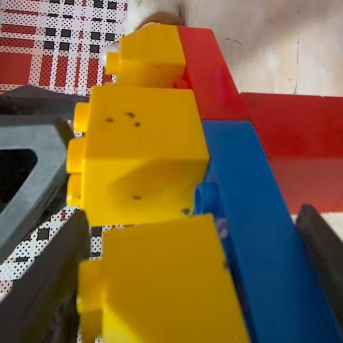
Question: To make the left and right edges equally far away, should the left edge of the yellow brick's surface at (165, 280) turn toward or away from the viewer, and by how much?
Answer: Turn it away from the viewer by 4°.

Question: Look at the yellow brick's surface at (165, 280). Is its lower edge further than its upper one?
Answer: No.

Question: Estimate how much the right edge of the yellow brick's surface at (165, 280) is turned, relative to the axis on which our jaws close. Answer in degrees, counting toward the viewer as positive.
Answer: -6

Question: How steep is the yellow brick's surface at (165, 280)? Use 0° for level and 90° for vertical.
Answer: 85°.

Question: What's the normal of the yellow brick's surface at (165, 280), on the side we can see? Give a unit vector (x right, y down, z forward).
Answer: (0.08, -0.62, -0.78)

